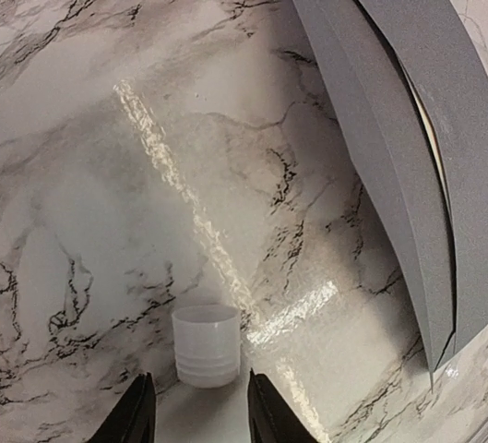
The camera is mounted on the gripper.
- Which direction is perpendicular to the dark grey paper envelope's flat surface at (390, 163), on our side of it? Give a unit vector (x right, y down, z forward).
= x=0.21, y=0.01, z=-0.98
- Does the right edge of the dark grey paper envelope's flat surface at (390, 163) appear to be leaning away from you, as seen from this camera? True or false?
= True
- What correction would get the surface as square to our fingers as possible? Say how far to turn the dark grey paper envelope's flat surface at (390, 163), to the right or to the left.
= Turn it 4° to the left
